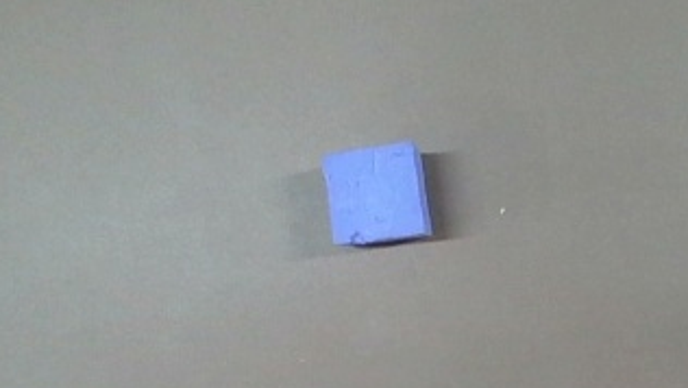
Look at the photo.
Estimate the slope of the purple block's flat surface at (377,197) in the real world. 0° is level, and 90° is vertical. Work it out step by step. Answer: Normal (right, down, forward): x=-0.21, y=-0.12, z=-0.97
Up: x=-0.18, y=-0.07, z=-0.98
Result: 4°
